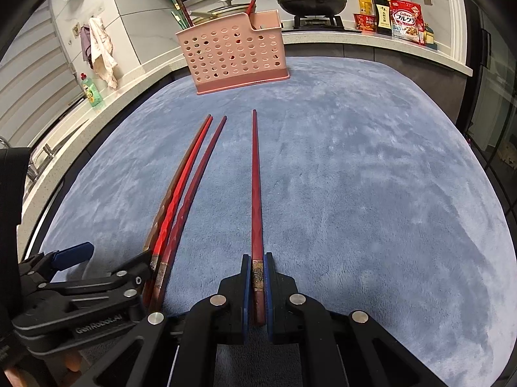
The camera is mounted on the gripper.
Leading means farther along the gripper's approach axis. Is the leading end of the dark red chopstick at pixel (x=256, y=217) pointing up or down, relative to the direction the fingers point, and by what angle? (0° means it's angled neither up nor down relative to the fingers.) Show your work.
Ends: upper (x=254, y=109); lower (x=259, y=325)
Axis, lower to upper (right, down, forward): x=-0.02, y=-0.75, z=0.66
Fingers: x=0.00, y=-0.17, z=0.99
Result: 39 deg up.
